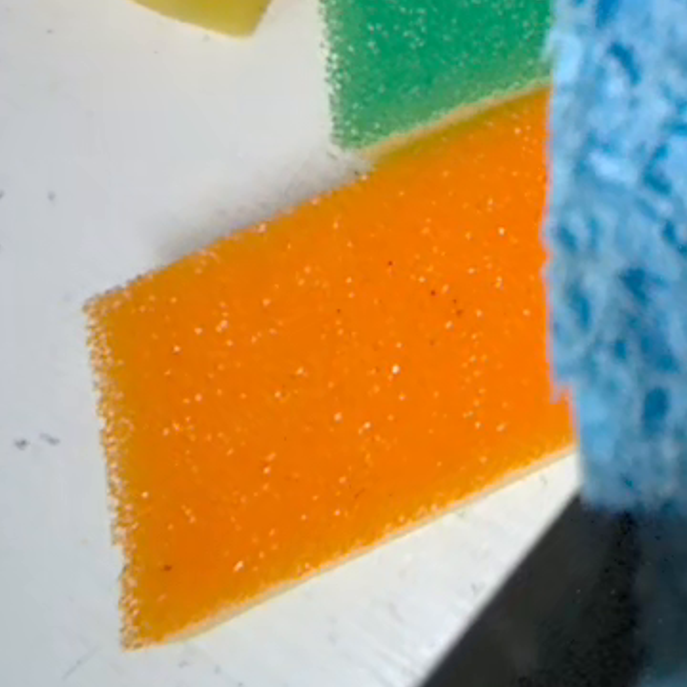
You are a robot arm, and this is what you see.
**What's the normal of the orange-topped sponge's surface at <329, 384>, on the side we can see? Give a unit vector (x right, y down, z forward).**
[-0.51, 0.00, -0.86]

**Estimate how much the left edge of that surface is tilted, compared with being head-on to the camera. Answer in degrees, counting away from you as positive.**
31

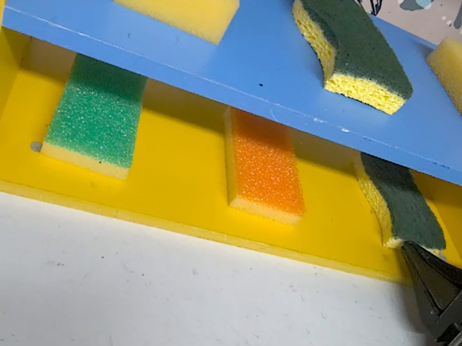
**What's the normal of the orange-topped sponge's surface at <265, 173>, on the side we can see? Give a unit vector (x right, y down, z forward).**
[0.47, -0.58, -0.66]

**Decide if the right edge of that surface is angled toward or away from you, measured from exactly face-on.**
Away from me.

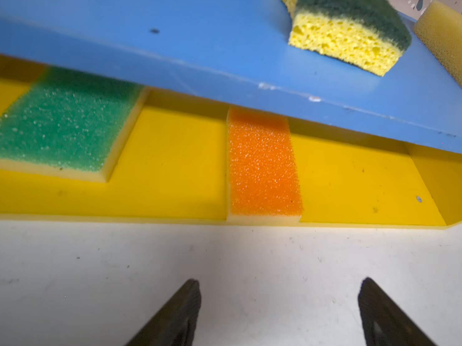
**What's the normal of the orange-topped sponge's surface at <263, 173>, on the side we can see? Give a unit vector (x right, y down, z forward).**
[0.16, -0.51, -0.84]

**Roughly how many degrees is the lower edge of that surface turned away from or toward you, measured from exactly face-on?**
32 degrees toward me.

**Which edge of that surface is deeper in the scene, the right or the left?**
The right edge.

